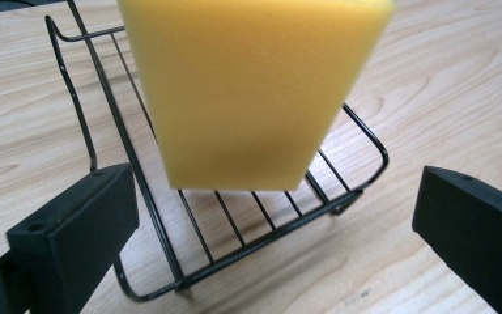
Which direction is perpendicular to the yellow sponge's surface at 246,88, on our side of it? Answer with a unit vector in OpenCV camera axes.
x=0.03, y=0.84, z=-0.55
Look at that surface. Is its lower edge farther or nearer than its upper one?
Farther
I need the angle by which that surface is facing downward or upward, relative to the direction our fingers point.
Downward by 39 degrees
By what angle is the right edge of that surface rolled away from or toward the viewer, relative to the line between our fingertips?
Away from the viewer by 1 degree
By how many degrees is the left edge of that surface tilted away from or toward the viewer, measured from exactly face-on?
Toward the viewer by 2 degrees
